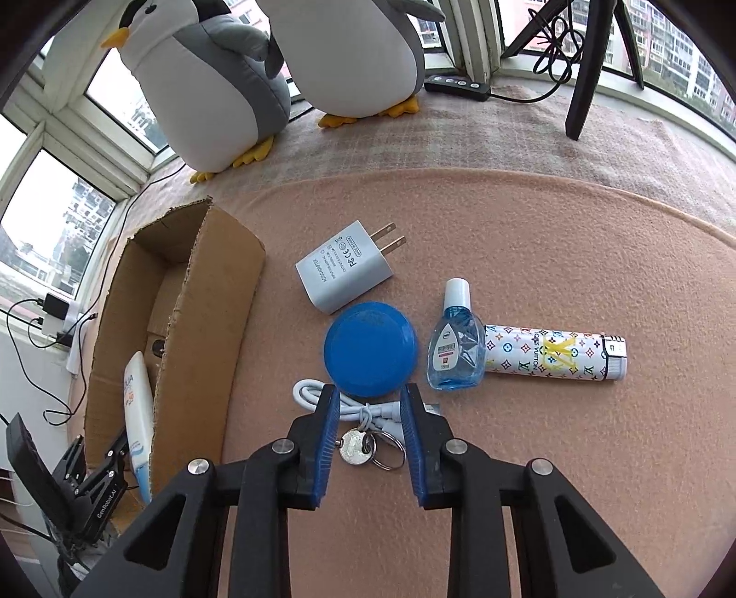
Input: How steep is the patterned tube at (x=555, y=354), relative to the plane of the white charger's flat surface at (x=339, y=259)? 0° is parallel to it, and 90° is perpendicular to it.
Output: 0 degrees
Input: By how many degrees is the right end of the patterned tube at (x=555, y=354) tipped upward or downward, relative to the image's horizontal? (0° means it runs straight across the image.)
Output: Down by 5 degrees
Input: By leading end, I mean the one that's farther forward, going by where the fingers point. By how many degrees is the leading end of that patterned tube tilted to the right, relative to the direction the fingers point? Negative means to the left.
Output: -68
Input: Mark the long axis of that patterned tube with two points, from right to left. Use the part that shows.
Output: (x=627, y=361) and (x=482, y=347)
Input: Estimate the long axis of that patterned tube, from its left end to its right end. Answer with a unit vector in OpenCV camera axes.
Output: x=0.92, y=0.07, z=-0.38
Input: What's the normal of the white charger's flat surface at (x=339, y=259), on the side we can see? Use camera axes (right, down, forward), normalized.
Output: x=-0.33, y=-0.34, z=-0.88
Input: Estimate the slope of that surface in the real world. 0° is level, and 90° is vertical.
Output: 2 degrees
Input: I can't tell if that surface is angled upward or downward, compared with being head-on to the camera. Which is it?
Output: Up
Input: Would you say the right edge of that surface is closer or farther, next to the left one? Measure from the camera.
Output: Closer
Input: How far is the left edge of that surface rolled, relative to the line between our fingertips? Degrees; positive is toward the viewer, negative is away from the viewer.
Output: -19
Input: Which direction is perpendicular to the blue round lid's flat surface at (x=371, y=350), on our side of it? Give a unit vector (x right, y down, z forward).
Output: x=-0.31, y=-0.35, z=-0.88
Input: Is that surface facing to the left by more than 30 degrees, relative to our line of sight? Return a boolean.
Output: False
